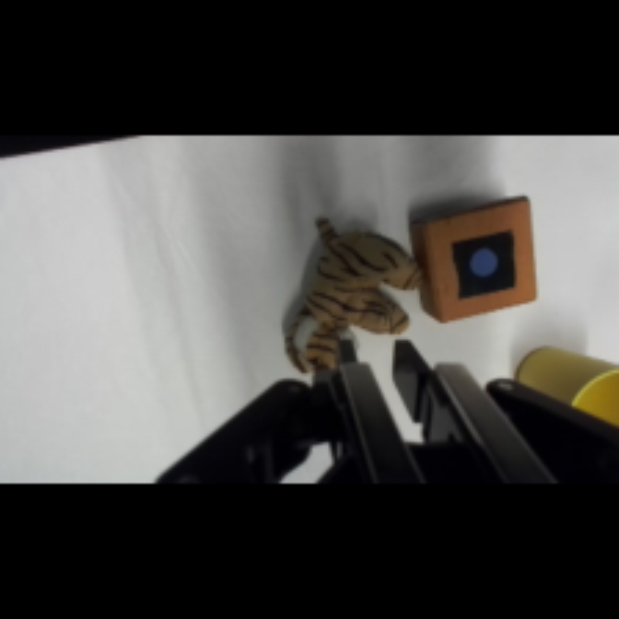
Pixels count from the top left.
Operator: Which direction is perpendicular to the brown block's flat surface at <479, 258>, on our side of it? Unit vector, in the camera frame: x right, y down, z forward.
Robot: x=0.05, y=0.21, z=-0.98
